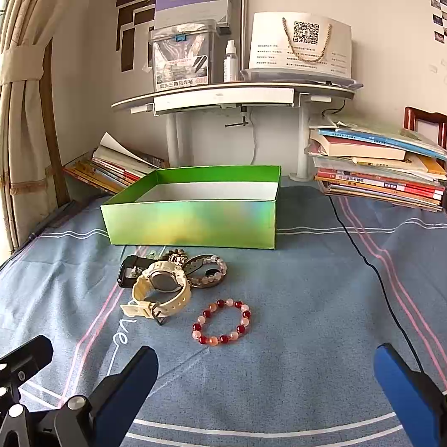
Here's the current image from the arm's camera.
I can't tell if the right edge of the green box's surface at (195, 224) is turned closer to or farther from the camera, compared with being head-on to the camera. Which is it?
Closer.
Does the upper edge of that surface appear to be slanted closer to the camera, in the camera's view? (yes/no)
Yes.
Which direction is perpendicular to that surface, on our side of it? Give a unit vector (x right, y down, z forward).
[-0.22, 0.43, -0.87]
